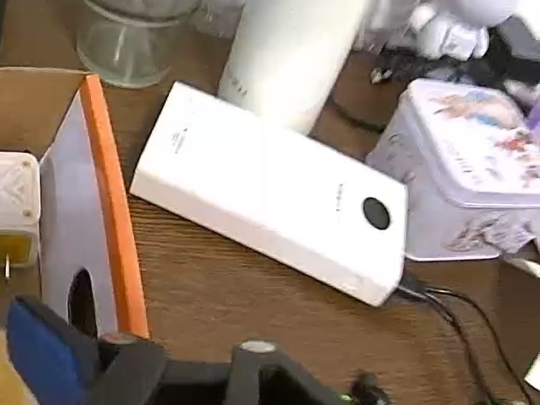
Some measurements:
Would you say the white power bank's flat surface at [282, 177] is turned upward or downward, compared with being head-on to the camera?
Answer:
upward
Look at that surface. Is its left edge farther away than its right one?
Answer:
nope
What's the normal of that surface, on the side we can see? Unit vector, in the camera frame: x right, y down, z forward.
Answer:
x=0.35, y=-0.54, z=-0.77
